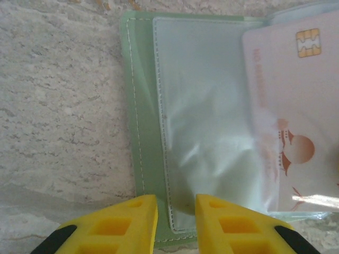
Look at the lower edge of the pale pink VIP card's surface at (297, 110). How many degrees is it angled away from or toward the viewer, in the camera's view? 0 deg
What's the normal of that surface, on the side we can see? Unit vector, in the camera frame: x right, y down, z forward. (-0.36, 0.07, -0.93)
